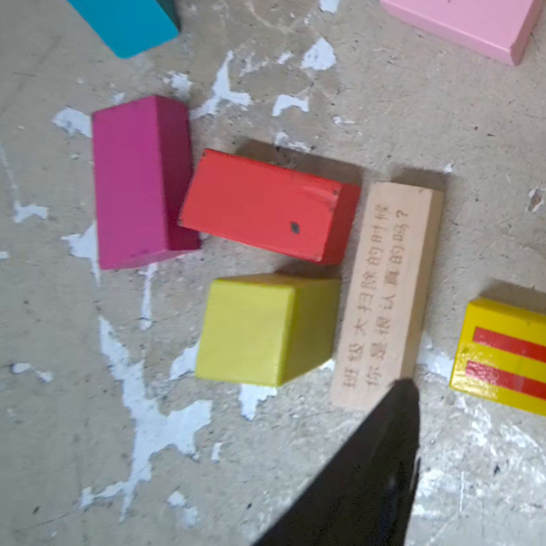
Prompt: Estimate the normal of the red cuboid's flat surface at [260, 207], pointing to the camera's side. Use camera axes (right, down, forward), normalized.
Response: (-0.58, 0.03, -0.82)

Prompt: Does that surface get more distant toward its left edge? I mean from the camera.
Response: Yes

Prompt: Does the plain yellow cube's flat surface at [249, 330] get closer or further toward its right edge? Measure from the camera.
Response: Closer

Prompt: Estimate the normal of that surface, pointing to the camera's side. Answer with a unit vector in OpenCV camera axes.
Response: (-0.57, 0.05, -0.82)

